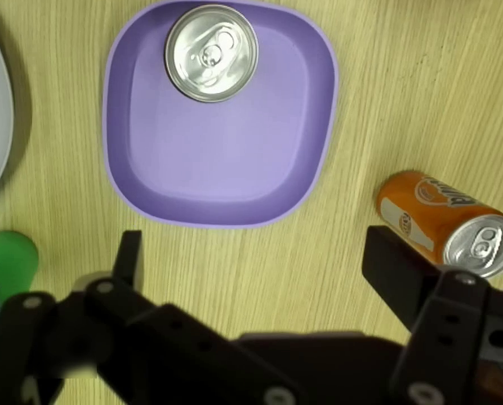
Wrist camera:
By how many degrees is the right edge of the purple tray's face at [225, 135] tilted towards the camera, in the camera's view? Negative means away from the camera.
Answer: -7
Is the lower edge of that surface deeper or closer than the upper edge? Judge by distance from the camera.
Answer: deeper
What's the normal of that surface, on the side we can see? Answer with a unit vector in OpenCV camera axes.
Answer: [0.18, 0.34, -0.92]
